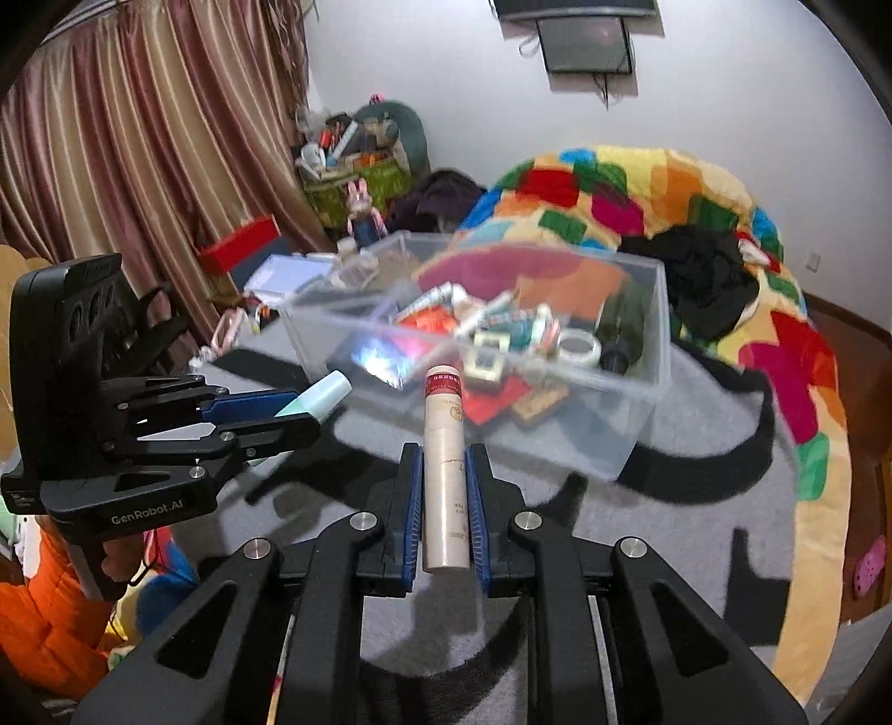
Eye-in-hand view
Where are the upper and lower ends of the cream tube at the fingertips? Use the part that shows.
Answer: column 442, row 365 and column 447, row 572
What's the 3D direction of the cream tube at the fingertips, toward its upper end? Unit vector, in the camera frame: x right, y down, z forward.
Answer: [-0.03, -0.65, 0.76]
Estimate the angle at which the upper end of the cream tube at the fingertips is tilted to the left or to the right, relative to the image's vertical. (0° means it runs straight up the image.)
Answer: 1 degree left
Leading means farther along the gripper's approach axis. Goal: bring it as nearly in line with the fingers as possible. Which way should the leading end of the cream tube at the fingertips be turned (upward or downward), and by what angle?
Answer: turn it 27 degrees down
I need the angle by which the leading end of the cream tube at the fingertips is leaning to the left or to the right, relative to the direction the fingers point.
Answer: 1 degree left
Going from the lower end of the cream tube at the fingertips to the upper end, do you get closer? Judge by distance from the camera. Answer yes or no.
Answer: no
